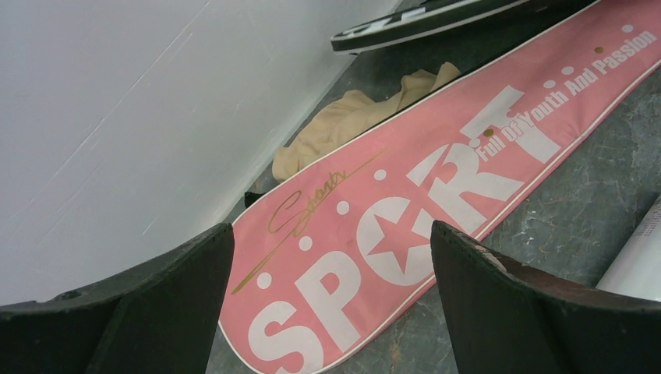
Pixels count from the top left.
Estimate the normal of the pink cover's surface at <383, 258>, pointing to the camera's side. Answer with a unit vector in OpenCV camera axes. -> [-0.36, -0.33, -0.87]
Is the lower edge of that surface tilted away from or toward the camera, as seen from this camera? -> Toward the camera
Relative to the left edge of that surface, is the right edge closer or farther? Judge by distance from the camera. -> Closer
